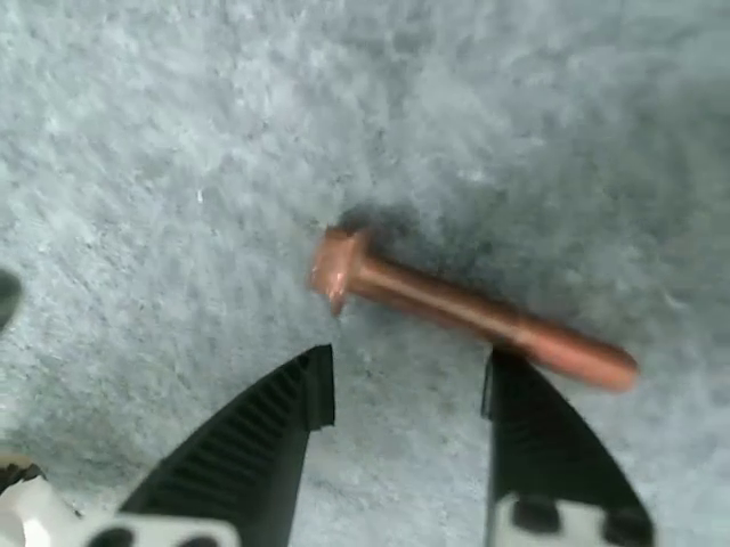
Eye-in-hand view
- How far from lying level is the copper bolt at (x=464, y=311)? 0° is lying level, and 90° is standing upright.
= 4°
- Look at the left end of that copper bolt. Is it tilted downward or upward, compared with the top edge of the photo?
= Upward
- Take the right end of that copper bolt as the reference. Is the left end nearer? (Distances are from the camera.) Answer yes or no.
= Yes
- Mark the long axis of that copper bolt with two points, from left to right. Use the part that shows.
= (x=313, y=255) and (x=637, y=376)
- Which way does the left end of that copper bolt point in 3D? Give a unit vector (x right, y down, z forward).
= (-0.93, -0.35, -0.08)
